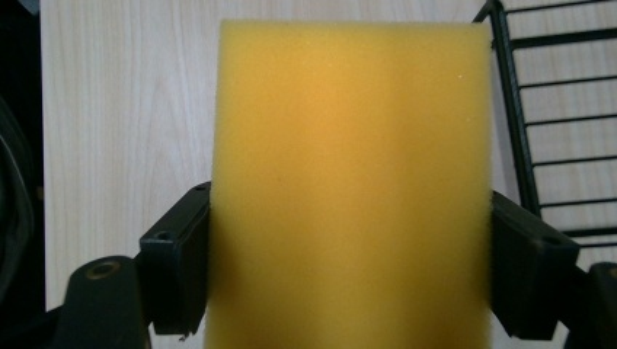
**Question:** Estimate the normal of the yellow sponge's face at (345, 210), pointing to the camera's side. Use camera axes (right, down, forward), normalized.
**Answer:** (0.02, 0.03, -1.00)

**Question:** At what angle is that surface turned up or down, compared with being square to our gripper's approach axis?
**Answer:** 17° up.

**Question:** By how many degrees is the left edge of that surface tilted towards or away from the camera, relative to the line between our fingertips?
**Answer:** 1° towards.

